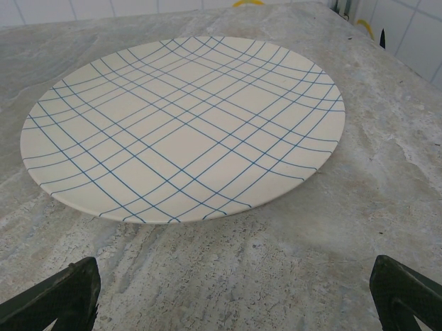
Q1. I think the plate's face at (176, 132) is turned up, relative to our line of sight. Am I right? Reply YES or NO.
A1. YES

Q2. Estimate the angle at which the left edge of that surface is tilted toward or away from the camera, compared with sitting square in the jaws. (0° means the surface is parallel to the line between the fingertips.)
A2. 0°

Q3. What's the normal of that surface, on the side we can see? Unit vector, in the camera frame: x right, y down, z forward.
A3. (-0.04, -0.71, -0.70)

